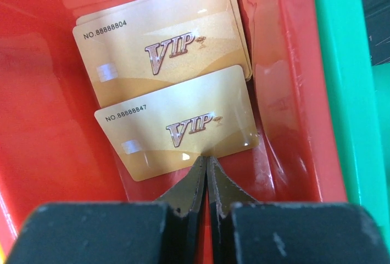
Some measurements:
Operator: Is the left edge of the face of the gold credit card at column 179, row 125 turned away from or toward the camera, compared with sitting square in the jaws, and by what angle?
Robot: 2 deg toward
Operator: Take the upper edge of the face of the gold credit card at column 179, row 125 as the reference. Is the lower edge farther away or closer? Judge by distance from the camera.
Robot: farther away
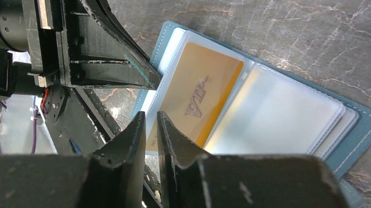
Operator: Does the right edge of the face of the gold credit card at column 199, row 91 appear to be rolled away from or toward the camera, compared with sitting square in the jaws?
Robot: away
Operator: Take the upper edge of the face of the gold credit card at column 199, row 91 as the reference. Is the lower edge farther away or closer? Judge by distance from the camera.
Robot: farther away
